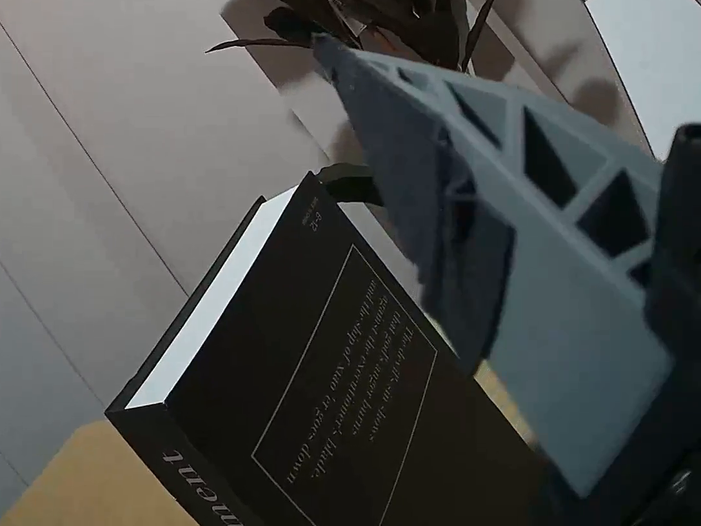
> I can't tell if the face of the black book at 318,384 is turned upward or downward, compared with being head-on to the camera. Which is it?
Up.
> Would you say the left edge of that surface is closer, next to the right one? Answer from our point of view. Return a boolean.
True
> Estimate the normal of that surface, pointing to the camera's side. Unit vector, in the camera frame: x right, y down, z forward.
[0.78, -0.31, -0.55]
